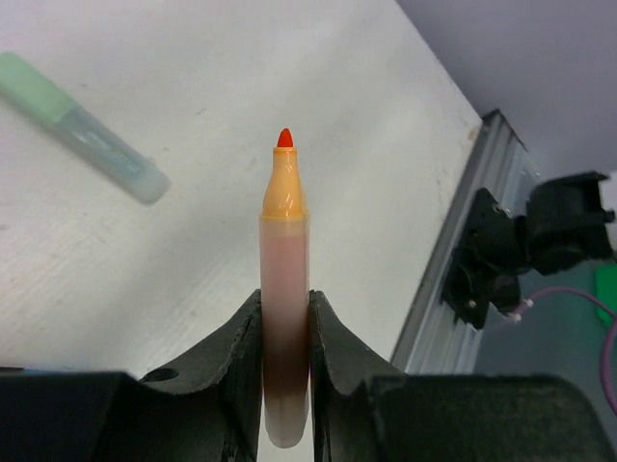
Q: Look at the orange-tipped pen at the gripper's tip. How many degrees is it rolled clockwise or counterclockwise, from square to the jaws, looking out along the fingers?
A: Counterclockwise by 1 degree.
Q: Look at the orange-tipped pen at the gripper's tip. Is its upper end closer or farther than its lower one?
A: Closer.
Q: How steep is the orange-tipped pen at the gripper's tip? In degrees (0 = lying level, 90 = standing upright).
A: 21 degrees.
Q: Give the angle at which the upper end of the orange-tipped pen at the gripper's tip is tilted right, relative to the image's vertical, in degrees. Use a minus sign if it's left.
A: -1
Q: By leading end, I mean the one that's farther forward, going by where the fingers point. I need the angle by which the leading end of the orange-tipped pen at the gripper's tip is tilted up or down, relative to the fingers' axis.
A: Up by 49 degrees.
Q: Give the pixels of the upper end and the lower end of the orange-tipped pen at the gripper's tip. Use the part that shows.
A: column 282, row 128 and column 288, row 447
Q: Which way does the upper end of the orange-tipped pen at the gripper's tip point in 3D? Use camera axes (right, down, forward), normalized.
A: [-0.01, -0.99, -0.12]
